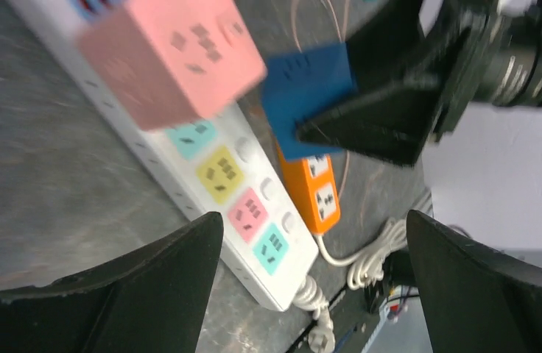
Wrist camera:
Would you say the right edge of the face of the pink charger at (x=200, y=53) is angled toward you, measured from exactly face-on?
No.
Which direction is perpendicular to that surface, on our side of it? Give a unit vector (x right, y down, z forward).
x=0.74, y=-0.01, z=-0.67
